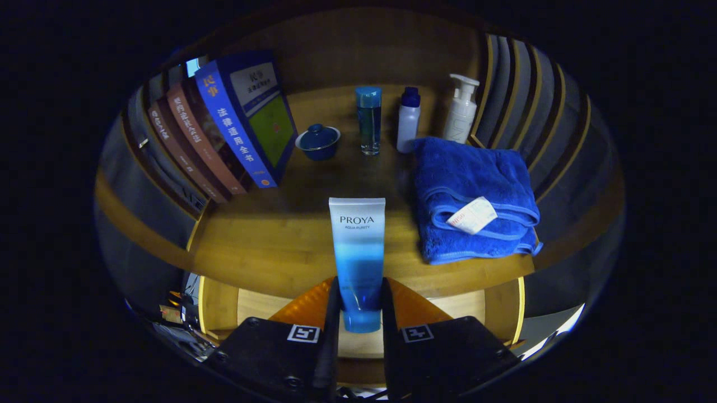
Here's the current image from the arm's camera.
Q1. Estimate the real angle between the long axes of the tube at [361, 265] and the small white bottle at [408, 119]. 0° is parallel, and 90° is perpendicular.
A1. 47°

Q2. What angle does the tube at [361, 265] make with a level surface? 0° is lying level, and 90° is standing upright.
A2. 41°

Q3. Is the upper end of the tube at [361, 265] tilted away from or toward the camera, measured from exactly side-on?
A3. toward the camera

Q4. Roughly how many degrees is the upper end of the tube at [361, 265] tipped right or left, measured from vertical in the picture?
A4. left by 2°

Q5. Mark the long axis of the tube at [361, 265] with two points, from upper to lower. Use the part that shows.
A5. [358, 197] and [363, 332]

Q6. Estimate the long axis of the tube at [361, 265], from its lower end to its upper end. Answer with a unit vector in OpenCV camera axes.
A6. x=-0.03, y=-1.00, z=-0.10

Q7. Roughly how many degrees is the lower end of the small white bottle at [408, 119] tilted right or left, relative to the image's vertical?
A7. left by 7°

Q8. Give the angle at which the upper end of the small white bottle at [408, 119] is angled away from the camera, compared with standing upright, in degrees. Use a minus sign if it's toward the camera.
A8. 2

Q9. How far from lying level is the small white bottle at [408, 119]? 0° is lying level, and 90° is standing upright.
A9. 88°

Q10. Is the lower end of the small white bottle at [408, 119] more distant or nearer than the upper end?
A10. more distant

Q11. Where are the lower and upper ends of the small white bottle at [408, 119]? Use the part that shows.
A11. [403, 153] and [412, 86]

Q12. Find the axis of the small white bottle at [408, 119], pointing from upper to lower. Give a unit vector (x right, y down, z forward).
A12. x=0.05, y=0.60, z=0.80

